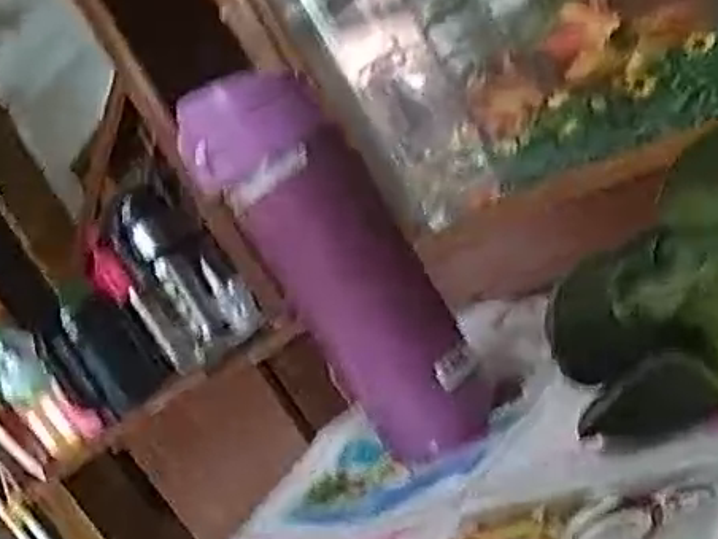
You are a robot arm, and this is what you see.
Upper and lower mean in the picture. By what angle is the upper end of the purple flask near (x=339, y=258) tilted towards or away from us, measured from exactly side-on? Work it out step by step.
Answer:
Ends: upper (x=216, y=75); lower (x=465, y=446)
Axis, lower to upper (right, down, forward): x=-0.55, y=-0.83, z=-0.08
Result: Towards us by 4°.
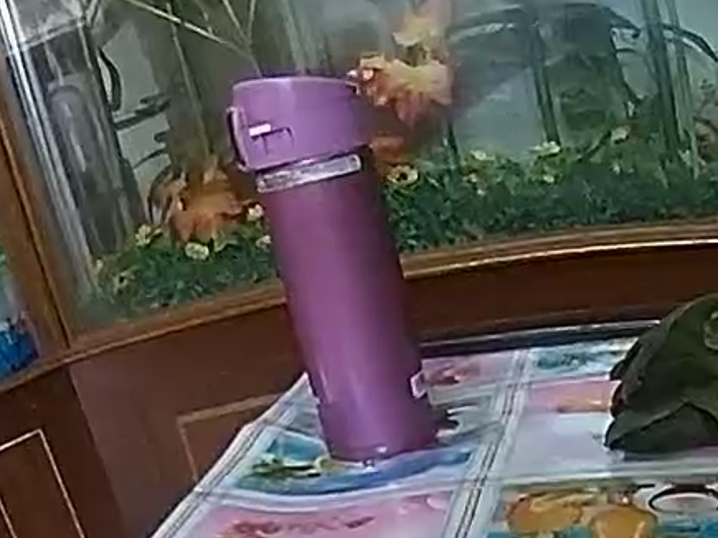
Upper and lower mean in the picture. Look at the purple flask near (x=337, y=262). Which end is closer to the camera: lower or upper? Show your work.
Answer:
Ends: upper (x=283, y=68); lower (x=390, y=460)
Axis, lower to upper (right, down, forward): x=-0.24, y=-0.96, z=-0.16
Result: The upper end.
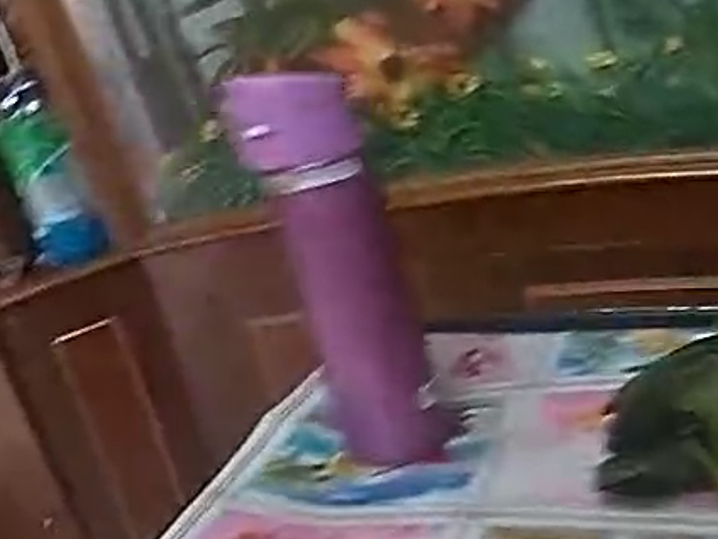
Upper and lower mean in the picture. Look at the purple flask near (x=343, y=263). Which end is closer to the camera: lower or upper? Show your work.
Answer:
Ends: upper (x=276, y=65); lower (x=400, y=465)
Axis, lower to upper (right, down, forward): x=-0.25, y=-0.93, z=-0.26
Result: The upper end.
